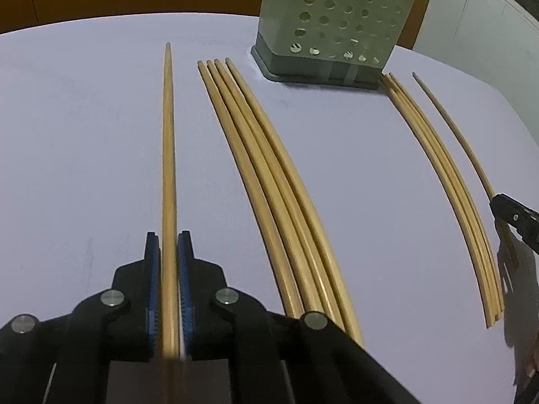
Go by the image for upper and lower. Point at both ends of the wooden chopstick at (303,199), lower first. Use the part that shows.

(357,348) and (226,58)

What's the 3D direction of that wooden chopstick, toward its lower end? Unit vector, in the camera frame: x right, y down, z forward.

(0.34, 0.82, -0.46)

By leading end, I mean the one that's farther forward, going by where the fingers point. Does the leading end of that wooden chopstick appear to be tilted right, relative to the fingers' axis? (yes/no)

No.

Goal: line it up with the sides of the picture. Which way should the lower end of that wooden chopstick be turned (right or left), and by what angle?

Turn it 24 degrees left.

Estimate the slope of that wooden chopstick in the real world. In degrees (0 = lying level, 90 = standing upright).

1 degree.

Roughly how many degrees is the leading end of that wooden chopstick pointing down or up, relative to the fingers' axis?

35 degrees up.

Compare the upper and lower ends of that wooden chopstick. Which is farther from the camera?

The upper end.

